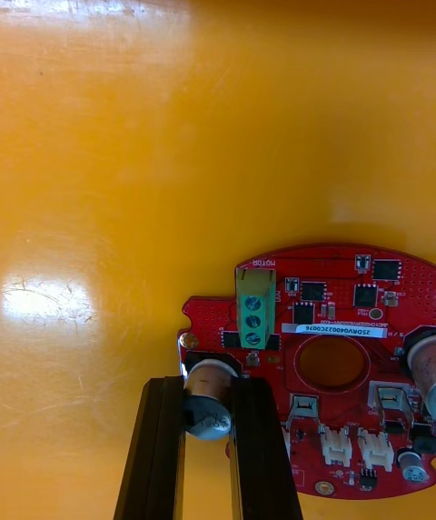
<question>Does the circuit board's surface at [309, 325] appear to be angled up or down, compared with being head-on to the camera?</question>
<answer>Down.</answer>
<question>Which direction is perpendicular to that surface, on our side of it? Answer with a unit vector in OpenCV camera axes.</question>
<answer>(-0.10, 0.35, -0.93)</answer>
